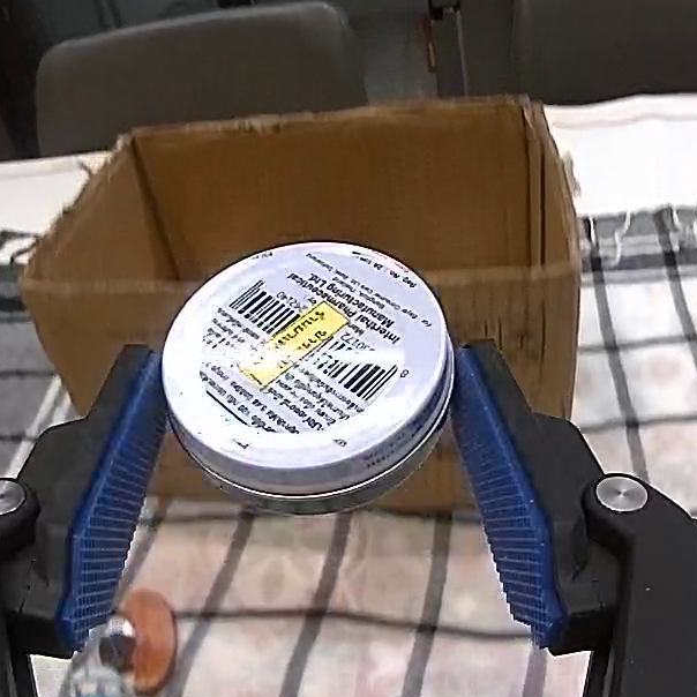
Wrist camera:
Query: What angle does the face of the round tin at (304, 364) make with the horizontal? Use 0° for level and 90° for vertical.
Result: 16 deg
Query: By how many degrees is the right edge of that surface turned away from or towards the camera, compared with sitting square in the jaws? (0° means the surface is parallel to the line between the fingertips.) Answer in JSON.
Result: {"direction": "towards", "degrees": 7}
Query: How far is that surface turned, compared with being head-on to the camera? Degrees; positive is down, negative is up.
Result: -28
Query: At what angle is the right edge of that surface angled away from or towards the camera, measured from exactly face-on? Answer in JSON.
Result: {"direction": "towards", "degrees": 8}
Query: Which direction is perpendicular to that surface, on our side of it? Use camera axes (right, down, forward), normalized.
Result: [-0.07, -0.49, -0.87]
